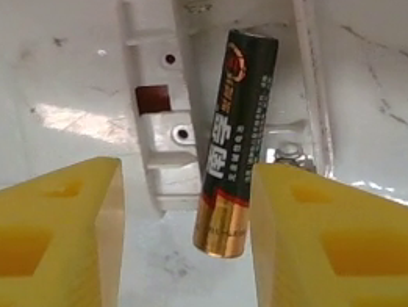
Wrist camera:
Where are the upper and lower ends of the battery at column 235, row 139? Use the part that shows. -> column 253, row 32 and column 216, row 256
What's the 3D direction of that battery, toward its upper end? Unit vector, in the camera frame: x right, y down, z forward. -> (0.17, -0.94, -0.29)
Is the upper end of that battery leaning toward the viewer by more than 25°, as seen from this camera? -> No
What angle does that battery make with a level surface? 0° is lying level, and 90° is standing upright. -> 10°
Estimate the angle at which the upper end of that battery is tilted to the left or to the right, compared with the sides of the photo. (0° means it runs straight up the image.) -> Right by 9°
